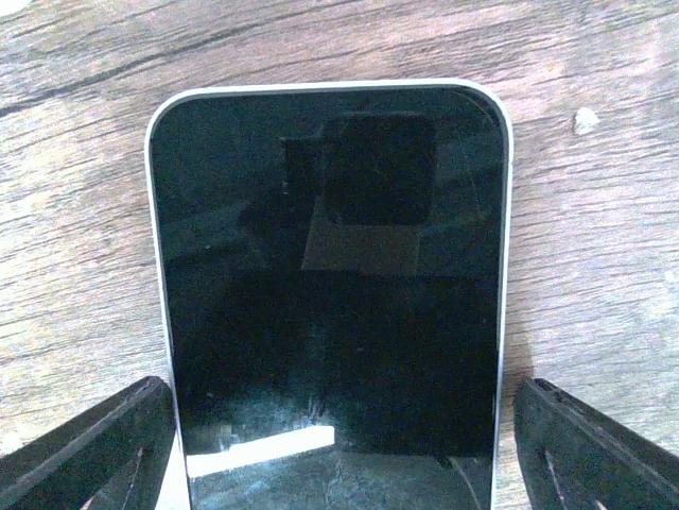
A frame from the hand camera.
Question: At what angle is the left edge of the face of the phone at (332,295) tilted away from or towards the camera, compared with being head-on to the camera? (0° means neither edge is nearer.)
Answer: 2° away

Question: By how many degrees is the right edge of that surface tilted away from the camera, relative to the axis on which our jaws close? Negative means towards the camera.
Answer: 0

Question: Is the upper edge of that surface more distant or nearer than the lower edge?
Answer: nearer

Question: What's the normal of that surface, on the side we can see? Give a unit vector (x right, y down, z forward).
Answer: x=-0.02, y=0.19, z=-0.98

